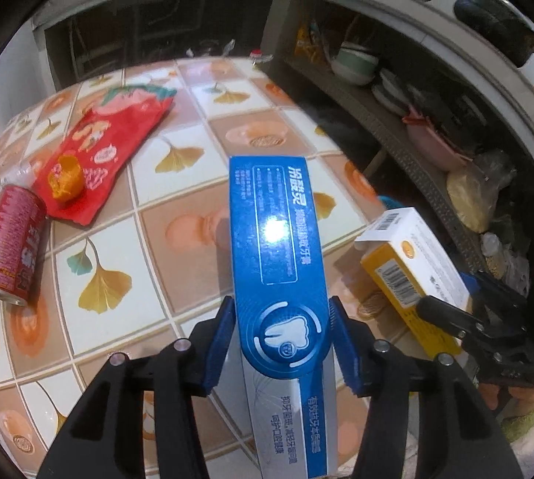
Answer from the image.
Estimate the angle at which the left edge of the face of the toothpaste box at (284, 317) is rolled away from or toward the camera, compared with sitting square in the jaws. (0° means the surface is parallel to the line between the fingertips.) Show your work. Normal (right, down, forward): [0.10, -0.30, -0.95]
Line between the fingertips: [1.00, 0.01, -0.04]
Result: toward by 8°
